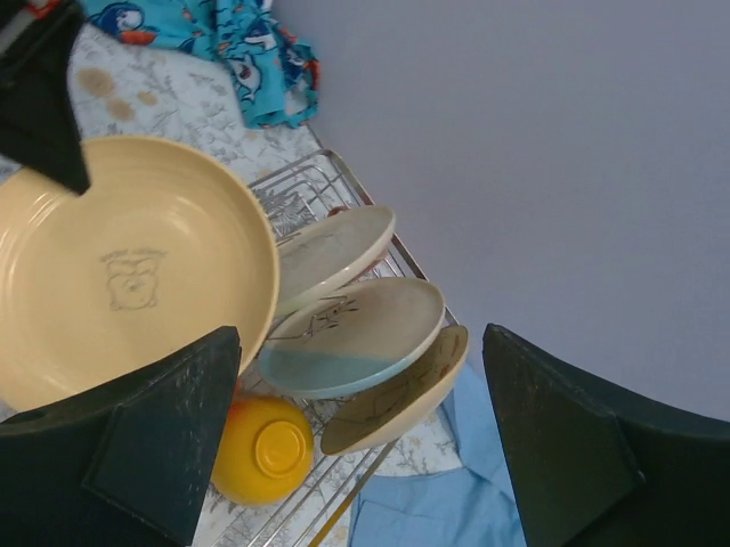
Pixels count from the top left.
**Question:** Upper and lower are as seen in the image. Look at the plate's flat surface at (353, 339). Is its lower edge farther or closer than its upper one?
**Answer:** closer

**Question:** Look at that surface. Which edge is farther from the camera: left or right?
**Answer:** left

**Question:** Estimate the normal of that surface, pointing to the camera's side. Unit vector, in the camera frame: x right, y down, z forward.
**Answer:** x=-0.33, y=-0.87, z=-0.36

